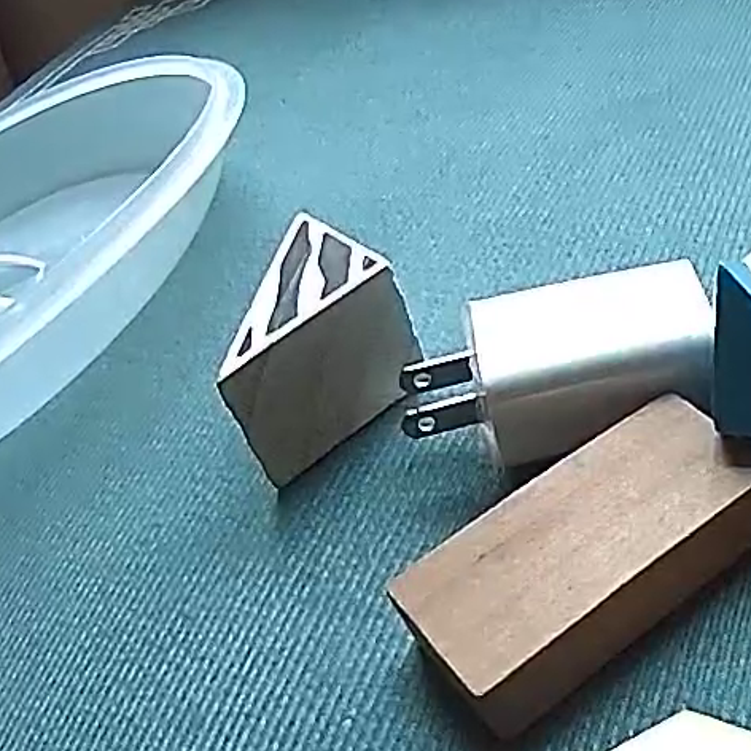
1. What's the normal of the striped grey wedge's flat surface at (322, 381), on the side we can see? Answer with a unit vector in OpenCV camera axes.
(0.51, 0.37, -0.78)
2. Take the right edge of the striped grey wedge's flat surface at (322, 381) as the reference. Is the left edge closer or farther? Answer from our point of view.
closer
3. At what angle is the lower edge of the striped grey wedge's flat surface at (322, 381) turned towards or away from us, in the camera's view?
away by 24 deg
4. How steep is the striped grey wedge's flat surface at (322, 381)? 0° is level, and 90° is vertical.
89 deg
